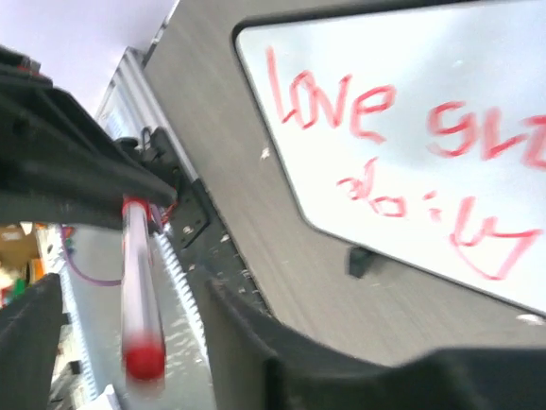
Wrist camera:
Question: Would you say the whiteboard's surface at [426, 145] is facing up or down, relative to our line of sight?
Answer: Down

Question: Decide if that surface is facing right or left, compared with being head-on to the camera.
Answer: Left

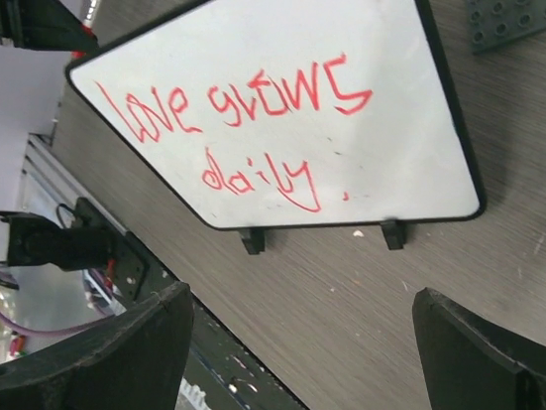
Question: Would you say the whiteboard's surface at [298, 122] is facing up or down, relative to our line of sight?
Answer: Down

